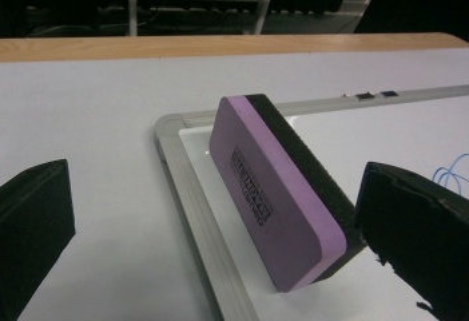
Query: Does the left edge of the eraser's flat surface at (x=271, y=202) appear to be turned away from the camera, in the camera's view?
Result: yep
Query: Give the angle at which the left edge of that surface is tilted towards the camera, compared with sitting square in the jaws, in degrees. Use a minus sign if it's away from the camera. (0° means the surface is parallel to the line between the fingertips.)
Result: -70
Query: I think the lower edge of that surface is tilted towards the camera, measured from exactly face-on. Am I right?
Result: nope
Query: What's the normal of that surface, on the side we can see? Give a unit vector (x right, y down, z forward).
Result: (-0.87, 0.13, -0.47)
